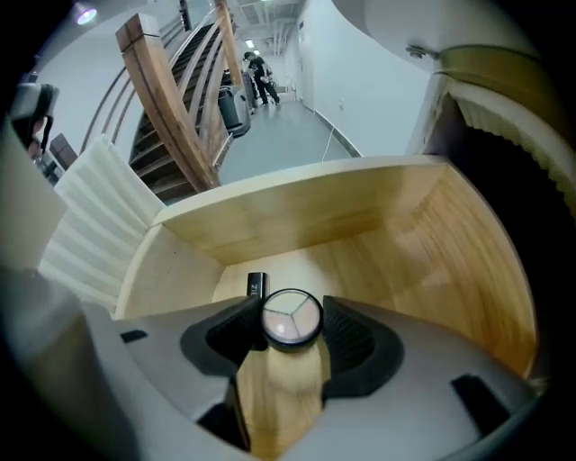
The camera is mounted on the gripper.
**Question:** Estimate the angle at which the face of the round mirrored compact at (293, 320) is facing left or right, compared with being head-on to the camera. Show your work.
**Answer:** Normal (right, down, forward): x=-0.03, y=-0.65, z=-0.76
Result: 0 degrees.

